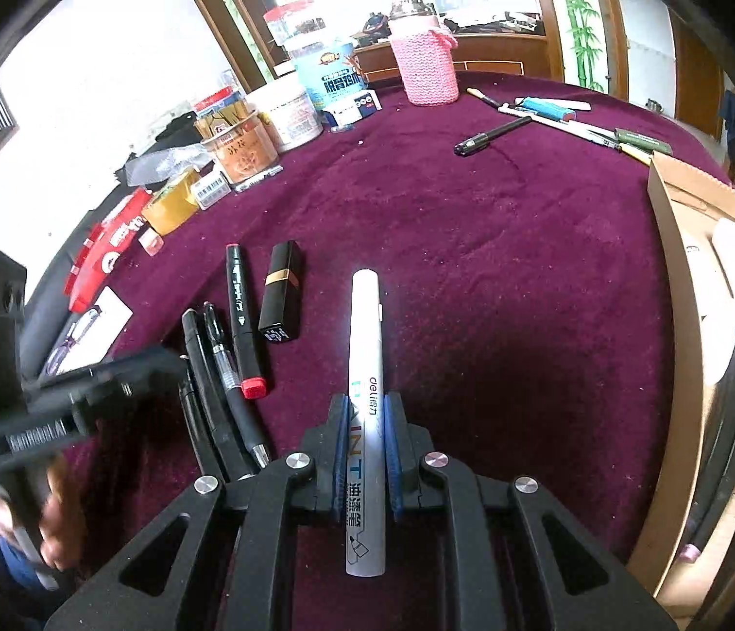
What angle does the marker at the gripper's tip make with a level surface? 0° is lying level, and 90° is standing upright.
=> 4 degrees
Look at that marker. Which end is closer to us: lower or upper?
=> The lower end
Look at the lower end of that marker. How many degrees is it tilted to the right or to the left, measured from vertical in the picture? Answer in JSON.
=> {"direction": "none", "degrees": 0}
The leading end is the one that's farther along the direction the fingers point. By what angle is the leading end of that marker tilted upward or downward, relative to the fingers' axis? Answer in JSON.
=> {"direction": "up", "degrees": 38}
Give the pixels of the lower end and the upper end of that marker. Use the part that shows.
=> 365,576 and 367,269
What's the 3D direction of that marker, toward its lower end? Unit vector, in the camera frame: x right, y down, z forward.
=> (0.00, 0.77, -0.64)
